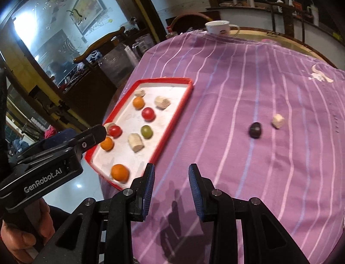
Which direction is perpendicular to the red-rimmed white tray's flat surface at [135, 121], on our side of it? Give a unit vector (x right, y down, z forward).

(-0.33, -0.54, -0.78)

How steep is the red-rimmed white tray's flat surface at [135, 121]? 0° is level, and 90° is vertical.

0°

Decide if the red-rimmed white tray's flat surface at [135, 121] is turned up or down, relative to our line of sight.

up

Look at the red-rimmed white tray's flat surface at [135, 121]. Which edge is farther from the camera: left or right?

left

